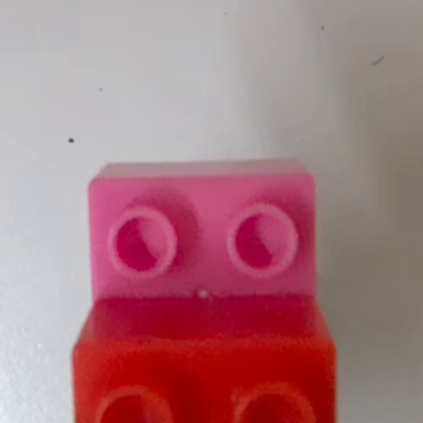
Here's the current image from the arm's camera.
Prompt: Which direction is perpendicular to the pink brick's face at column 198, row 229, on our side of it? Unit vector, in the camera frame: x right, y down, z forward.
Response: (0.00, 0.12, -0.99)

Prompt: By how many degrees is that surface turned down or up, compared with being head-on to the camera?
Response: 8 degrees down.

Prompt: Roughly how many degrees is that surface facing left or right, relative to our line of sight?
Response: 1 degree left.

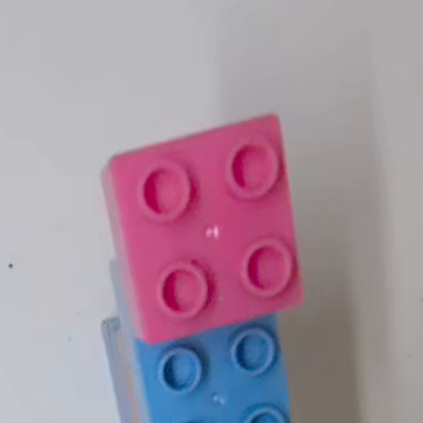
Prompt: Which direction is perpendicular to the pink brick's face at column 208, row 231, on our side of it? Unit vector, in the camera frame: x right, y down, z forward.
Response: (0.25, -0.03, -0.97)

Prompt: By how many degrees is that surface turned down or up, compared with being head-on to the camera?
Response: 1 degree up.

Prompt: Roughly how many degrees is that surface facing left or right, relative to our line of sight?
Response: 14 degrees right.

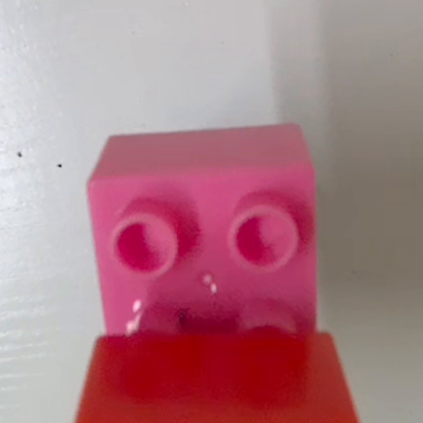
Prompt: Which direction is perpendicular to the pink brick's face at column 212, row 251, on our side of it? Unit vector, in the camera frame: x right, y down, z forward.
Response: (0.02, 0.25, -0.97)

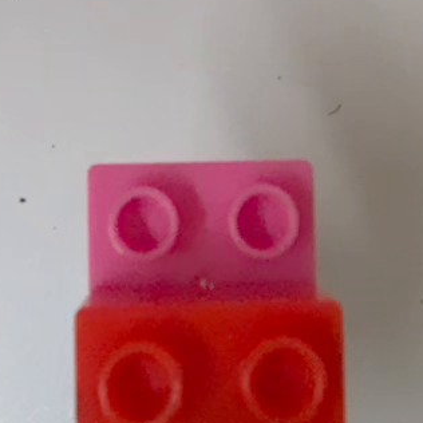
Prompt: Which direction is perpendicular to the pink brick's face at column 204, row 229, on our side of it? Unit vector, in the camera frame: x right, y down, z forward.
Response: (-0.01, 0.03, -1.00)

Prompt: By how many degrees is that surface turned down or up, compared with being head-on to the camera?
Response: 3 degrees down.

